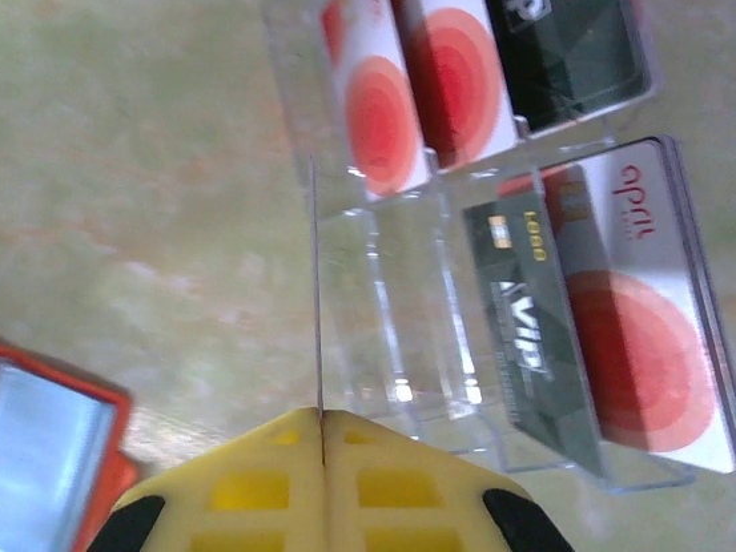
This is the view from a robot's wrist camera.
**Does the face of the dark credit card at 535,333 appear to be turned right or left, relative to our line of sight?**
Left

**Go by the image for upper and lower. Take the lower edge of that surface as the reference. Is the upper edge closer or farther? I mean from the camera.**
Closer

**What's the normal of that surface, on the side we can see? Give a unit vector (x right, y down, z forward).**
x=-0.95, y=0.23, z=-0.22

